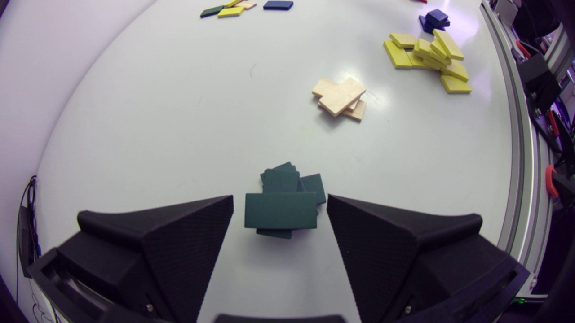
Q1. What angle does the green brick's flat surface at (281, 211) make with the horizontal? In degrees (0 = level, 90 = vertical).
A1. 8°

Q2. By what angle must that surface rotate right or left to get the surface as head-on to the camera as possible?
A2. turn it right by 2°

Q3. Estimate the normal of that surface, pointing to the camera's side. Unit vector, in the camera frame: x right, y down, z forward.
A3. x=-0.01, y=-0.31, z=-0.95

